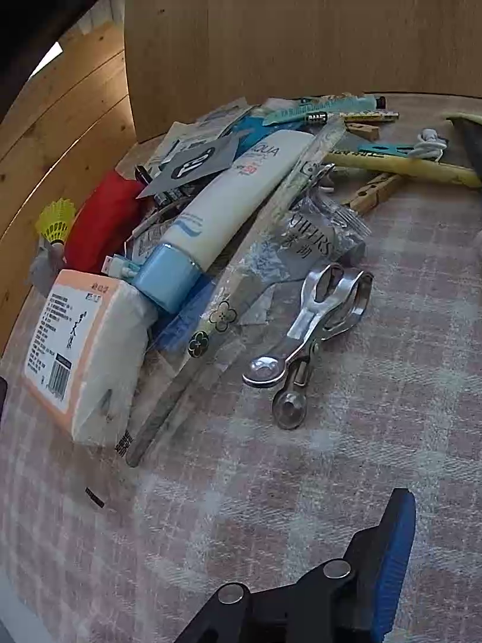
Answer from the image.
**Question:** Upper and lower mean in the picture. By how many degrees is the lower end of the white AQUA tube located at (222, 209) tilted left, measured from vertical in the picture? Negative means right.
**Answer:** 40

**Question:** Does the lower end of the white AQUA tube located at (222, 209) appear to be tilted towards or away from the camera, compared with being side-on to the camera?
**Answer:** Towards the camera

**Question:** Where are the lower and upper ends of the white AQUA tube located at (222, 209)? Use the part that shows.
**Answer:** (156, 304) and (303, 126)

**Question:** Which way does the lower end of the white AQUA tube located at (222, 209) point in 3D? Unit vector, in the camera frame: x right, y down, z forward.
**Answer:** (-0.51, 0.84, -0.19)

